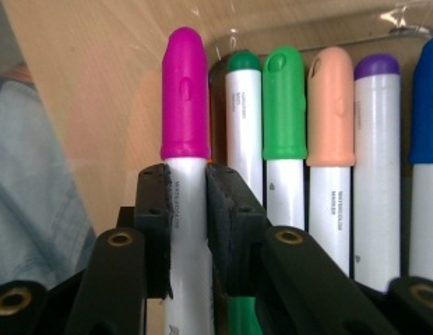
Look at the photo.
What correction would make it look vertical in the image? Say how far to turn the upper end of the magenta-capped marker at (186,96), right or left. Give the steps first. Ends: upper (188,27); lower (183,158)
Result: Turn it left by 2°.
